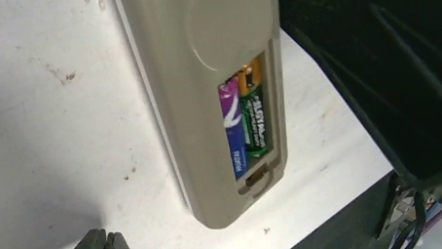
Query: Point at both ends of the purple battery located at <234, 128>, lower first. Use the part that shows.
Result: <242, 177> and <226, 78>
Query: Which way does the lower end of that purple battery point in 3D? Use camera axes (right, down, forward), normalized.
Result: [0.14, 0.73, 0.67]
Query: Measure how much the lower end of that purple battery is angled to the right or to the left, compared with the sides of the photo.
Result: right by 9 degrees
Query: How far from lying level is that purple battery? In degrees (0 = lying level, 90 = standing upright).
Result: 0 degrees
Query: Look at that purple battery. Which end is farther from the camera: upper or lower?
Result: lower
